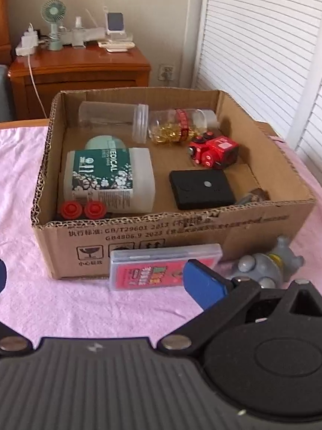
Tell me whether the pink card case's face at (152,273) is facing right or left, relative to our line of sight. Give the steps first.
Normal (right, down, forward): x=0.18, y=0.78, z=-0.60
Result: right
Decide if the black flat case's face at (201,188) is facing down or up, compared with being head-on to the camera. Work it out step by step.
Normal (right, down, forward): x=0.14, y=-0.60, z=-0.79
Result: up
